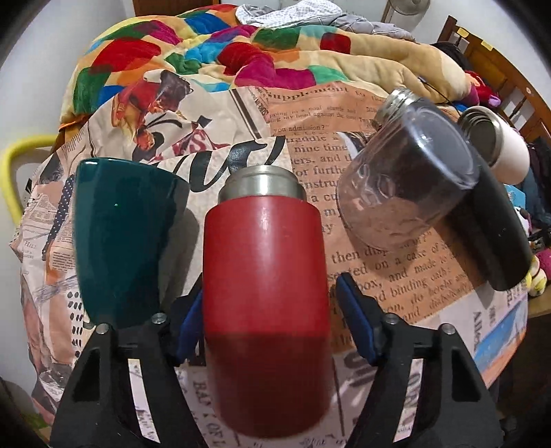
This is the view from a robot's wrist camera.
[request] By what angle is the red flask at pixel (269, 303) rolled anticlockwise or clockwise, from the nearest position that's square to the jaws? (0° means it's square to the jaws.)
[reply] 5° anticlockwise
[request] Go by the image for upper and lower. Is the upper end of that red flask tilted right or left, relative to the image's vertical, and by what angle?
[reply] 4° left
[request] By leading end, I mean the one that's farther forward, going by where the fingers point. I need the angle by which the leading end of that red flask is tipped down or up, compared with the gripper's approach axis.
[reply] 54° up
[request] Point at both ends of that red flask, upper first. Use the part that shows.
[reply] (260, 163) and (281, 438)
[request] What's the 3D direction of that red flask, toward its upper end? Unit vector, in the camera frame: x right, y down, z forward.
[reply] [-0.08, -0.93, 0.35]
